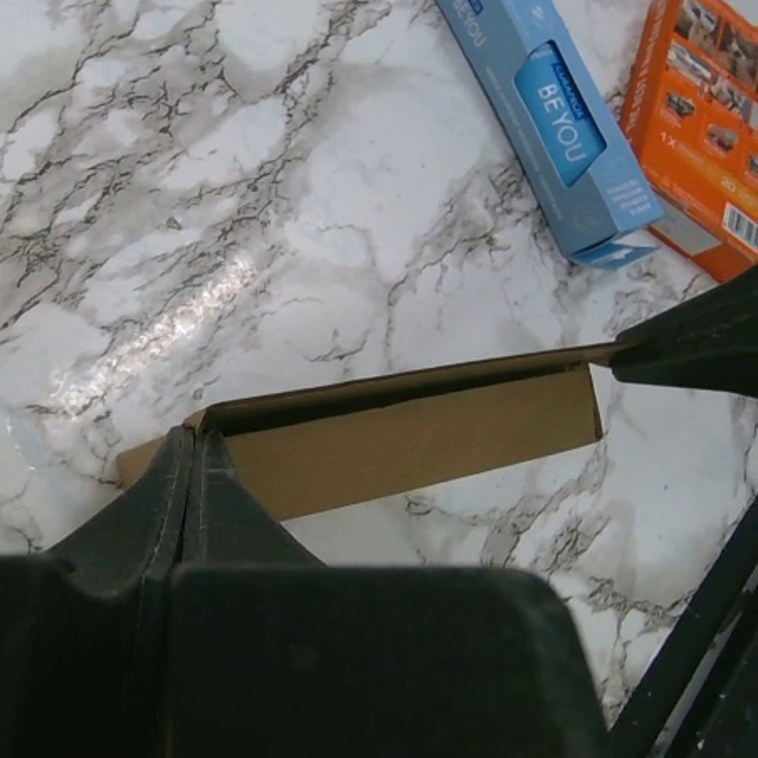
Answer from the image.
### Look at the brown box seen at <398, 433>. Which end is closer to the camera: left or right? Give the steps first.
Ends: right <632, 384>; left <194, 474>
Axis, left to right (right, down, forward): (0.81, -0.14, 0.56)
Result: The left end.

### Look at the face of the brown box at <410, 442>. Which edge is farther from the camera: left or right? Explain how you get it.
Normal (right, down, forward): (0.58, 0.06, -0.82)
Result: The right edge.

